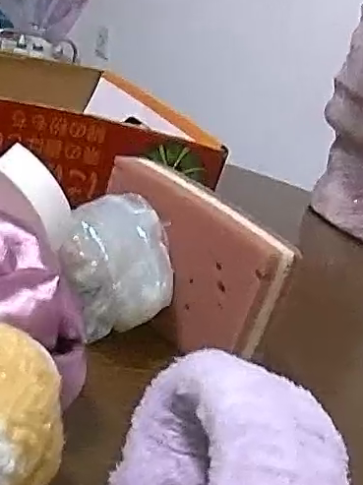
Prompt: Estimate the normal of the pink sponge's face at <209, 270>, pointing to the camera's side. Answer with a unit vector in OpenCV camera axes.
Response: [-0.61, 0.03, -0.79]

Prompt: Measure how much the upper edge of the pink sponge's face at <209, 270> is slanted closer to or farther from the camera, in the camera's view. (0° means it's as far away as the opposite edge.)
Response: 4 degrees closer to the camera

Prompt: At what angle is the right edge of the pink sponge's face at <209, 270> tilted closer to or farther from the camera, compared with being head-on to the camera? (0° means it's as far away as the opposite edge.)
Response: 36 degrees closer to the camera

